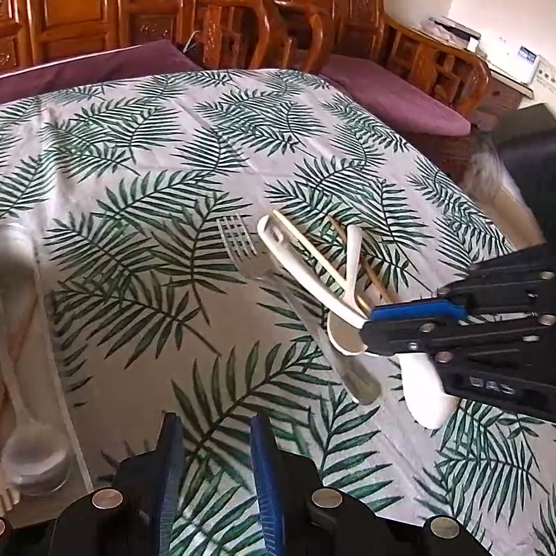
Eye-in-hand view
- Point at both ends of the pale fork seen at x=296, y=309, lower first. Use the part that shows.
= x=374, y=401 and x=215, y=220
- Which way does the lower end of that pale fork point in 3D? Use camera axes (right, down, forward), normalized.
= (0.61, 0.67, -0.42)
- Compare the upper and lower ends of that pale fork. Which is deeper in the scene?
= upper
